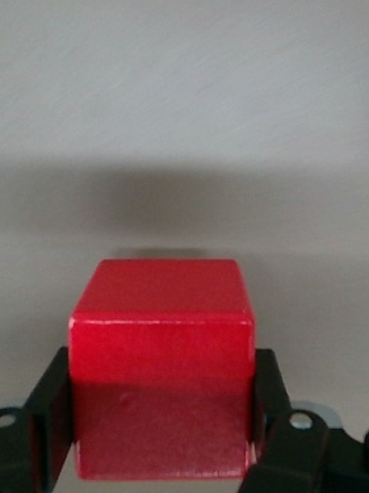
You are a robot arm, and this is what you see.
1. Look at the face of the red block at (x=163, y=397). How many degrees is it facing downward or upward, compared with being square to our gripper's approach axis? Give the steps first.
Normal (right, down, forward): [0.00, 0.22, -0.98]
Fingers: [0.03, -0.21, 0.98]
Result: 1° downward.
